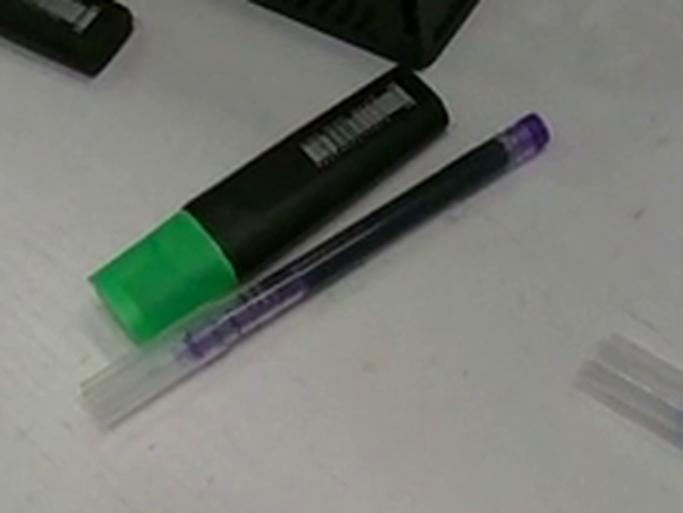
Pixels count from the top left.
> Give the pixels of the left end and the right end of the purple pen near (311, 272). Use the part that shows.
(89, 410) and (546, 126)
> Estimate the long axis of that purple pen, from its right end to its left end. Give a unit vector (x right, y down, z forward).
[-0.85, 0.51, -0.13]
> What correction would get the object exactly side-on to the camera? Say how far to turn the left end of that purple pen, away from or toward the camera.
turn it away from the camera by 6 deg
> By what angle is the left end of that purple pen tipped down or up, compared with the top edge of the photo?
down by 32 deg
